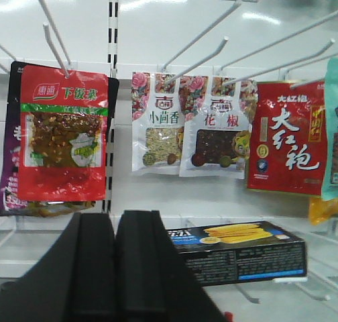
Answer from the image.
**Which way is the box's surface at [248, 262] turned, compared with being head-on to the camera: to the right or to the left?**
to the right

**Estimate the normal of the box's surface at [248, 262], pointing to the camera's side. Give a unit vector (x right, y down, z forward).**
[0.21, 0.02, -0.98]

